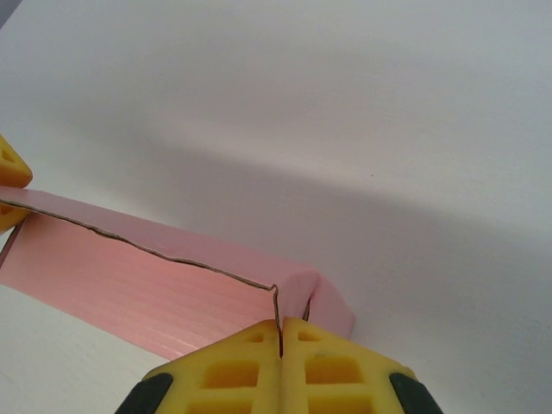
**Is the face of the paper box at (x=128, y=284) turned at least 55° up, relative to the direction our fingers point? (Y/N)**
N

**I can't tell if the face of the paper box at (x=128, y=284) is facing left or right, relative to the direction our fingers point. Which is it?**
left

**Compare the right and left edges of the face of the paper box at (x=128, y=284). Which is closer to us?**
right

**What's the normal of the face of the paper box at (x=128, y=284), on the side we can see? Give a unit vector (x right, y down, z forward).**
[-0.35, -0.18, -0.92]

